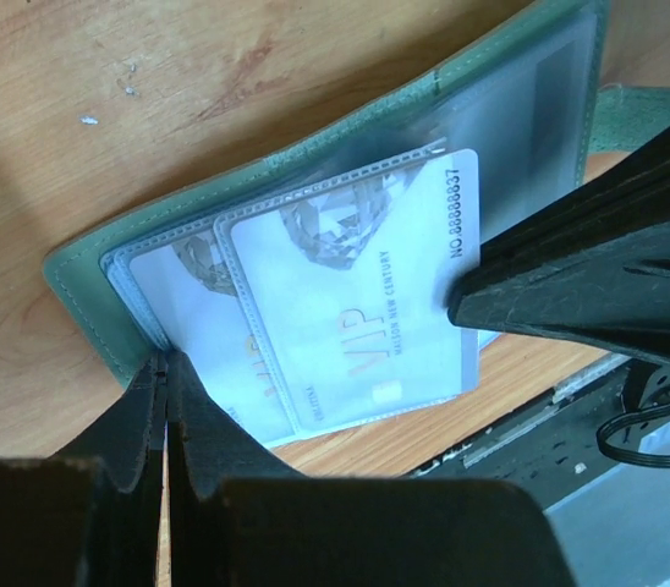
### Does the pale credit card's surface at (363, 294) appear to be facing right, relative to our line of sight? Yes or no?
Yes.

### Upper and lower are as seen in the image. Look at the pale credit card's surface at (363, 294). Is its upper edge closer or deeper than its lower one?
Closer.

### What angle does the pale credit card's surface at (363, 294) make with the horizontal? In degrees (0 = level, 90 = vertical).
20 deg.

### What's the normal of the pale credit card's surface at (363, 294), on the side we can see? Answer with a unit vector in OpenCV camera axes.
[0.23, 0.62, -0.75]

